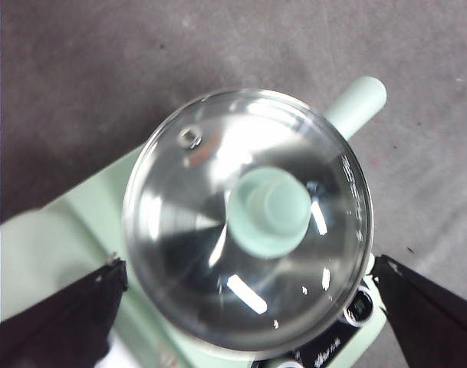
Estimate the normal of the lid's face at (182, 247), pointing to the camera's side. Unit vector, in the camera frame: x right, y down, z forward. [0.24, -0.08, -0.97]
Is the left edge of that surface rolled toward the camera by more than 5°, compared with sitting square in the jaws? yes
